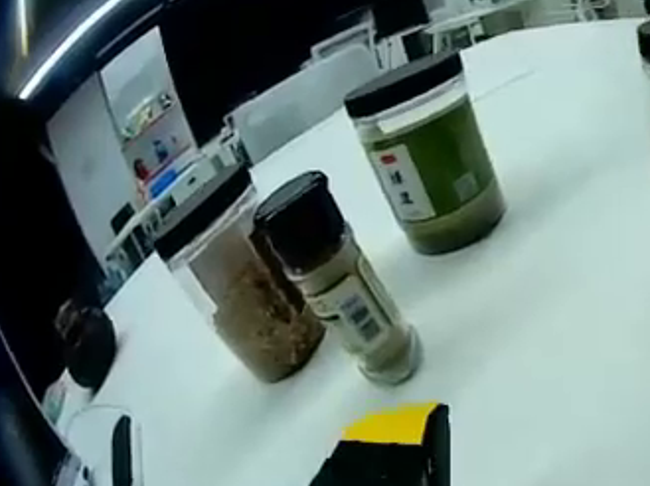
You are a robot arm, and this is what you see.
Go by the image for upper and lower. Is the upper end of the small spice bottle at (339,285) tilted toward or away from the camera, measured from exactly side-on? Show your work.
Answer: Ends: upper (279,188); lower (410,375)
Axis, lower to upper (right, down, forward): [-0.53, -0.77, -0.34]
Result: toward the camera
